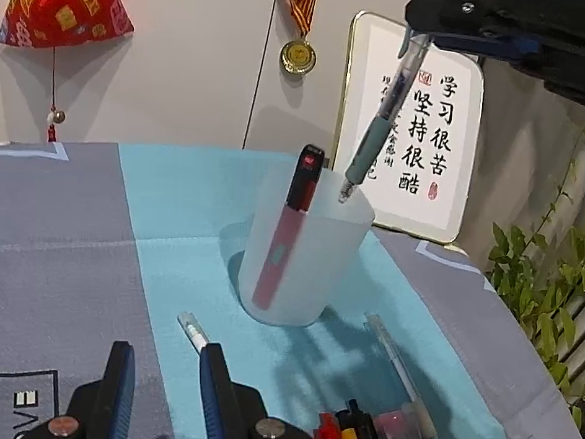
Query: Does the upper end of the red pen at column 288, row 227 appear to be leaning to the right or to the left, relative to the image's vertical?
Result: right
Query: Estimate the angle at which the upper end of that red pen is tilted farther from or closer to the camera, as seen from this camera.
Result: closer by 36 deg
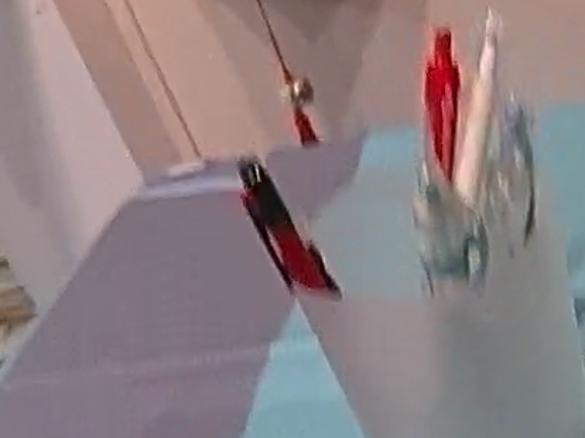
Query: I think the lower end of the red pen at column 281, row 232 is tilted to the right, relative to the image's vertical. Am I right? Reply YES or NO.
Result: YES
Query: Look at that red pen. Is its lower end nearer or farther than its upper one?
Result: farther
